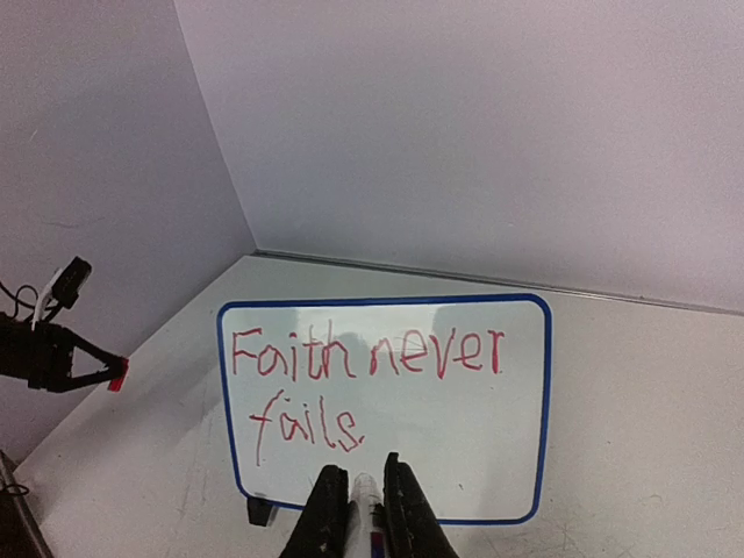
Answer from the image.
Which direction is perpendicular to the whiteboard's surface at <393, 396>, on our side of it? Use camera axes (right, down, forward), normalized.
(-0.24, 0.05, -0.97)
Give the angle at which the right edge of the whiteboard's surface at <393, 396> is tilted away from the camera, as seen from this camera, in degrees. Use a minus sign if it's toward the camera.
-12
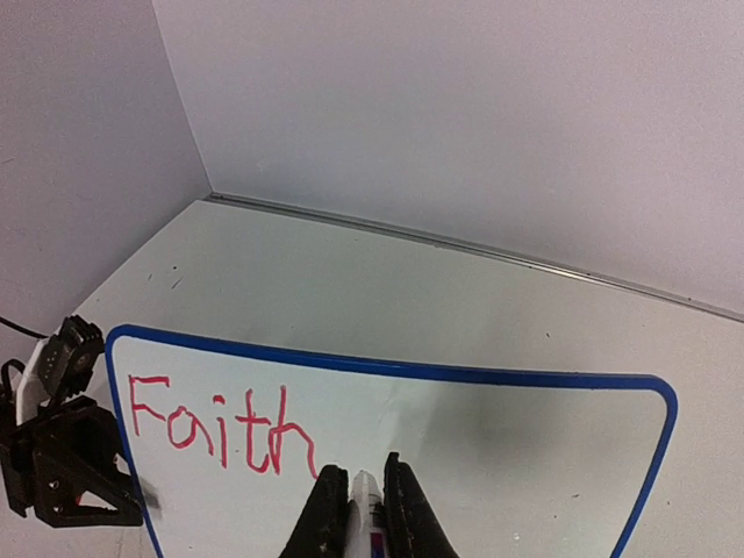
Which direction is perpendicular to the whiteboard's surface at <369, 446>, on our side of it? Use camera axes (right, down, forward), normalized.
(-0.20, 0.18, -0.96)
